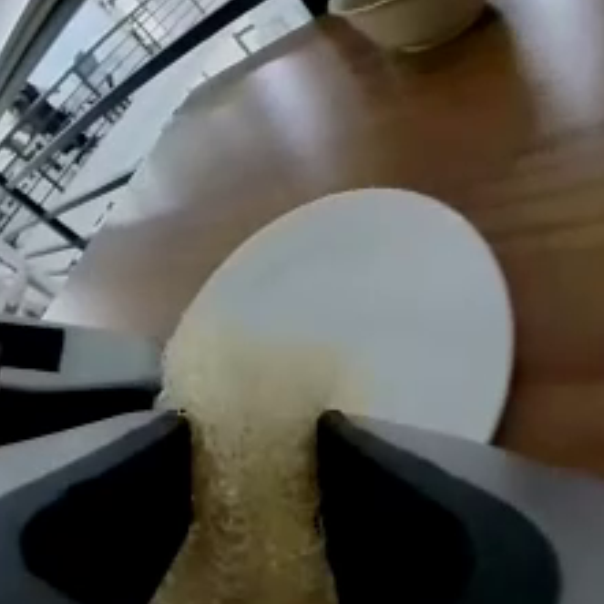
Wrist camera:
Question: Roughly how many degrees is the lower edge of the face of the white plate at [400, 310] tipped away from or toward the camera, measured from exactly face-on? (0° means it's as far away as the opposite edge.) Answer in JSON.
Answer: {"direction": "toward", "degrees": 27}

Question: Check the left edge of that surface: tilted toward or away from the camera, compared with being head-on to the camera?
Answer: Away.

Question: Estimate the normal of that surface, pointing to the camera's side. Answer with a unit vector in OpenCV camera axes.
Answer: (-0.57, -0.44, -0.69)

